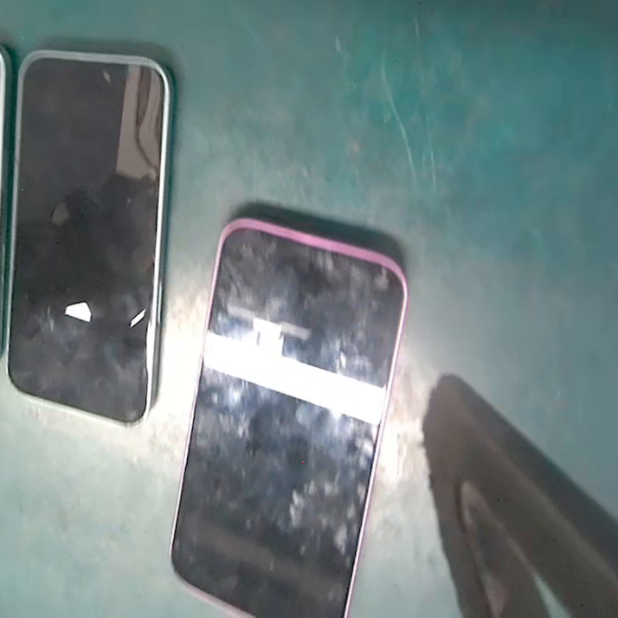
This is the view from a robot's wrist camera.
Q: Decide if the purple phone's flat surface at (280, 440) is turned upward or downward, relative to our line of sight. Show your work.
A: Normal (right, down, forward): x=-0.09, y=0.36, z=-0.93
Result: Down.
